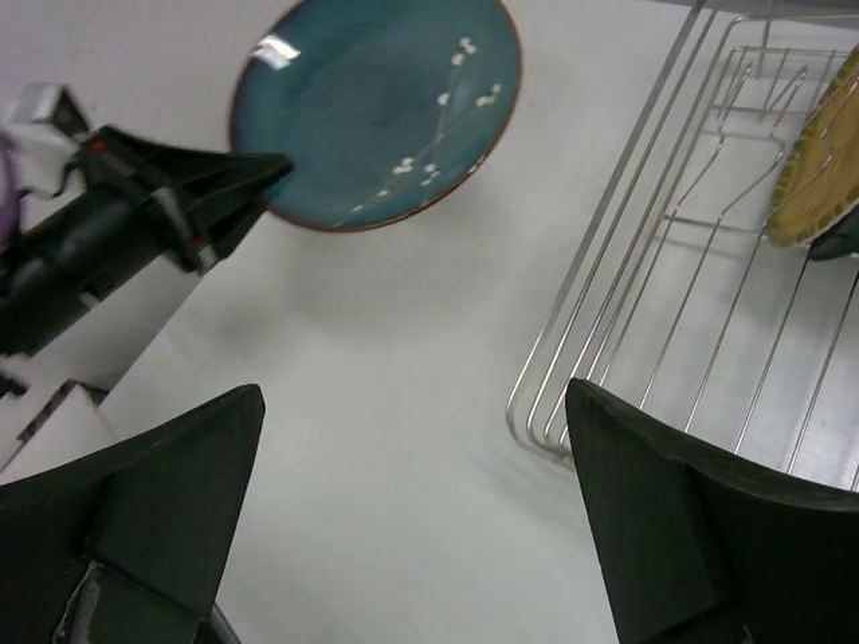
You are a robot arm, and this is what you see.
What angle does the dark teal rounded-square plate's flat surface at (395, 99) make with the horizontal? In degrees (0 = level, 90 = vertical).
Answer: 15°
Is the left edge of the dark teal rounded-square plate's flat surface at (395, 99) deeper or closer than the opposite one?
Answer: deeper
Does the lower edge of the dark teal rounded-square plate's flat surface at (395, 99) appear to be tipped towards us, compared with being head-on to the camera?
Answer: yes
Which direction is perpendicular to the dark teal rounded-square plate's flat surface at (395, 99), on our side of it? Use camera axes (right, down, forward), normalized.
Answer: x=-0.44, y=-0.15, z=-0.89
